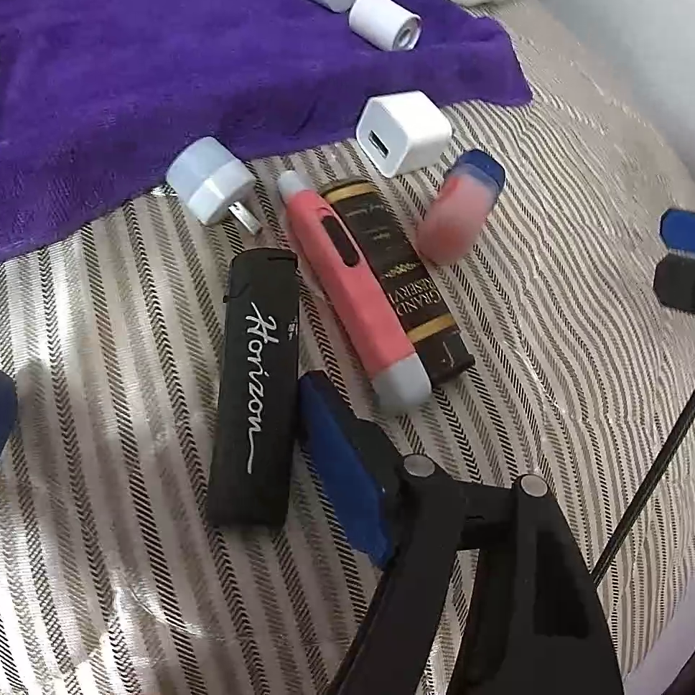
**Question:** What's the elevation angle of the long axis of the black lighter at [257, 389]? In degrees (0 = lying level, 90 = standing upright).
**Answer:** 1°

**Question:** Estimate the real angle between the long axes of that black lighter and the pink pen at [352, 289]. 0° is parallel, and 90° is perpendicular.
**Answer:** 27°

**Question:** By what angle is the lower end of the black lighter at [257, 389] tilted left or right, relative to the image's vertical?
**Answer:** left by 5°

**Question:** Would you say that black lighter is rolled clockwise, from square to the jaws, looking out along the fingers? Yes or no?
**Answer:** yes

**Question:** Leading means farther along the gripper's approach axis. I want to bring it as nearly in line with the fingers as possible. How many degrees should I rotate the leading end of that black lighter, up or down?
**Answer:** turn it down by 46°

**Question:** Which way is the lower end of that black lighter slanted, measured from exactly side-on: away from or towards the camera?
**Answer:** towards

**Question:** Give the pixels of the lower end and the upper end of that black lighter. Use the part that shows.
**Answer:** [240, 528] and [267, 248]

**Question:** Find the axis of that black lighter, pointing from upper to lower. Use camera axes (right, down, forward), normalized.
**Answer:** x=0.02, y=0.94, z=-0.33

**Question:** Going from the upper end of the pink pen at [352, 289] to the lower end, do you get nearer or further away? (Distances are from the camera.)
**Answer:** nearer

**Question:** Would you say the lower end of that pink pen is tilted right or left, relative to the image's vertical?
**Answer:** right

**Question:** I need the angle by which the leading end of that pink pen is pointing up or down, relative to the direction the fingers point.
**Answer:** up by 42°

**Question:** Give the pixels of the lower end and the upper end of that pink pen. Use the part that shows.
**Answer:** [412, 409] and [282, 172]

